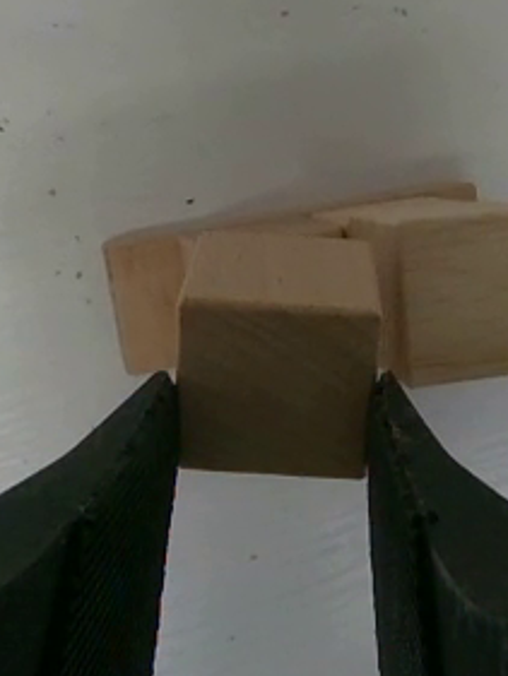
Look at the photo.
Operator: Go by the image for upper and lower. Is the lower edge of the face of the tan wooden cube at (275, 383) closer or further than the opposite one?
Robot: further
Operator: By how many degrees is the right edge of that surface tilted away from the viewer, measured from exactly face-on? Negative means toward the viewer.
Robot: -3
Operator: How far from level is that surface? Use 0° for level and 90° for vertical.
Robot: 21°
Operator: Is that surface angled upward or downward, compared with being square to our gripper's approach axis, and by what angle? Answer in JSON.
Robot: {"direction": "up", "degrees": 29}
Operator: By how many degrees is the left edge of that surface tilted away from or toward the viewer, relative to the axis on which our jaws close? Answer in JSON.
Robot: {"direction": "none", "degrees": 0}
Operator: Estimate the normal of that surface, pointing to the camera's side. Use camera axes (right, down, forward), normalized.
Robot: (-0.07, 0.42, -0.91)
